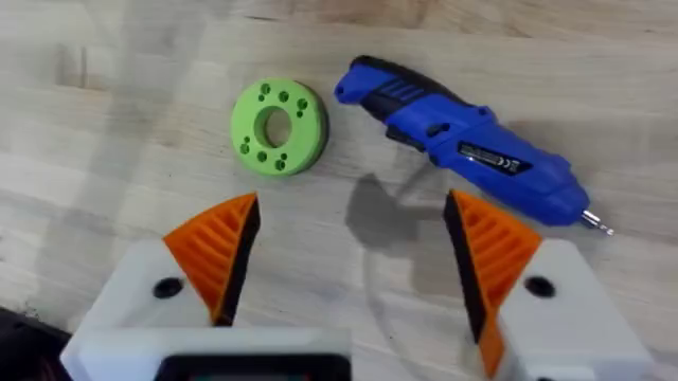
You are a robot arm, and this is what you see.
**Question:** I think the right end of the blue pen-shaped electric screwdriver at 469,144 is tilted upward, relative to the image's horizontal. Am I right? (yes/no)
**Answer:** No.

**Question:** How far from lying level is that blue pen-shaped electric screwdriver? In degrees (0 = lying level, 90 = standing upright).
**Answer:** 1 deg.

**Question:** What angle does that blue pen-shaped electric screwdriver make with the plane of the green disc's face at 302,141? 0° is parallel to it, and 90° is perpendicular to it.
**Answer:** 1 deg.

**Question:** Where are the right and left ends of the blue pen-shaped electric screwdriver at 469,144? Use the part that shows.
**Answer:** 611,234 and 347,66

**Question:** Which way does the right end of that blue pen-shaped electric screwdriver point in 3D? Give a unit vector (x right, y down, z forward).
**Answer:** x=0.79, y=0.57, z=-0.22

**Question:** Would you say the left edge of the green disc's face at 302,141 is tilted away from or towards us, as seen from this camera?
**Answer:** Away.

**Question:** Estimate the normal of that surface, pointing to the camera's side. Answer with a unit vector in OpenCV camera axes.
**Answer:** x=-0.30, y=0.07, z=-0.95

